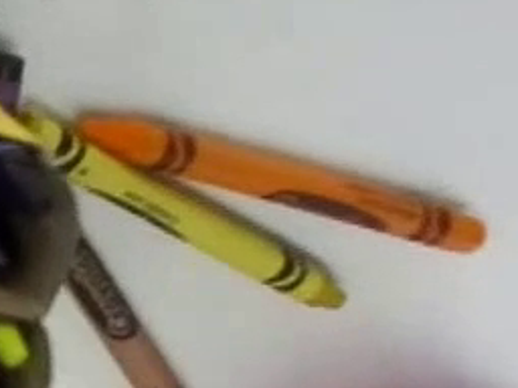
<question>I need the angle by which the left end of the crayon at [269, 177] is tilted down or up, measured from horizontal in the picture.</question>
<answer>15° up</answer>
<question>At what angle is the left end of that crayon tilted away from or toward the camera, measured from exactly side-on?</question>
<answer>36° toward</answer>
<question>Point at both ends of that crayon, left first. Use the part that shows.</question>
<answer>[77, 124] and [485, 237]</answer>
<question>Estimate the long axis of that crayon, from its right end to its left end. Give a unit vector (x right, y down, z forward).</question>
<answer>(-0.77, -0.26, -0.58)</answer>
